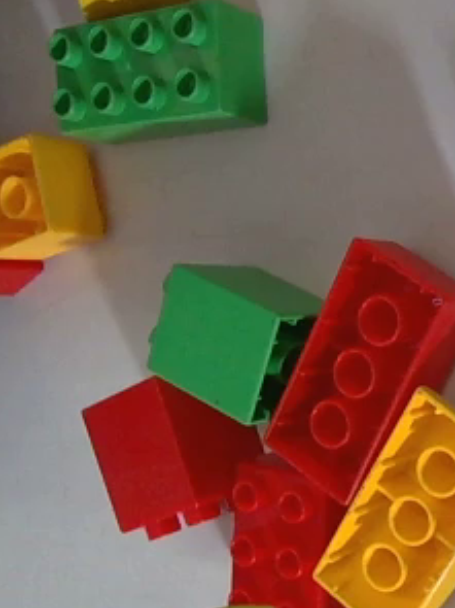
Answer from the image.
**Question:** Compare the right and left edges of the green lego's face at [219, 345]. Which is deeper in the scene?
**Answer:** the left edge

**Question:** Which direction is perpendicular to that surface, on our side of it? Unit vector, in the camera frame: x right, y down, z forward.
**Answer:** (-0.68, 0.02, -0.73)

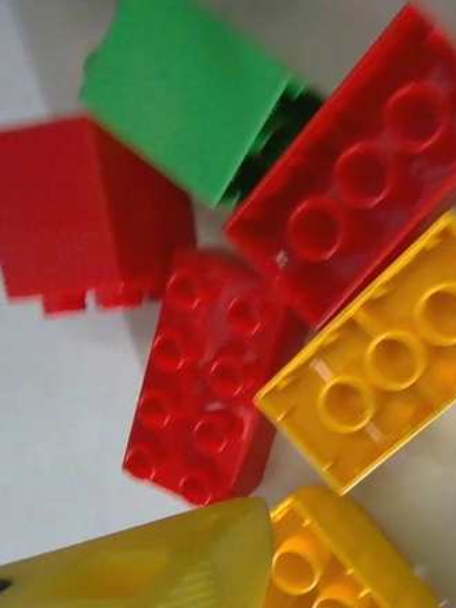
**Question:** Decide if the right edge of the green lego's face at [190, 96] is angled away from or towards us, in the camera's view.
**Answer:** towards us

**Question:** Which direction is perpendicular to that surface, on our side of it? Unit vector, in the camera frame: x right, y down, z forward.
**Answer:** (-0.51, 0.13, -0.85)

